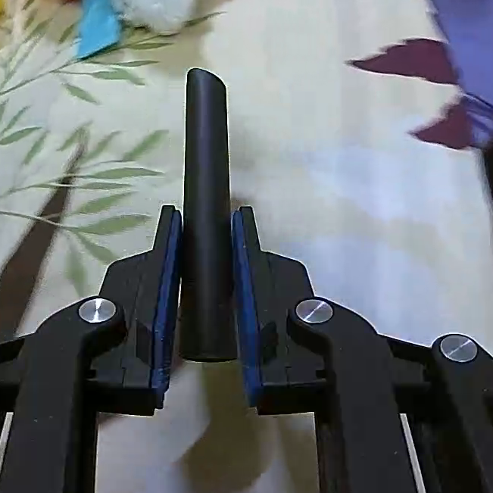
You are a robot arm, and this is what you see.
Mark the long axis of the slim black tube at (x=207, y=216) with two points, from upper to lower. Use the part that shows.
(x=206, y=68) and (x=207, y=362)
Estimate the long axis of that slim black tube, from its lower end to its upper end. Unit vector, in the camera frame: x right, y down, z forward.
x=-0.04, y=-0.94, z=0.33
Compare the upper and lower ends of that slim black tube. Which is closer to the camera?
lower
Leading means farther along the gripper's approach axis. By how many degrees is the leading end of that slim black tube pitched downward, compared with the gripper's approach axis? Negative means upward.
-39
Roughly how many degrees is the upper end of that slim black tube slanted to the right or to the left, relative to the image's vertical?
0°
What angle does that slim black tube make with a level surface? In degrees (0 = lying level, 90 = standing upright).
5°
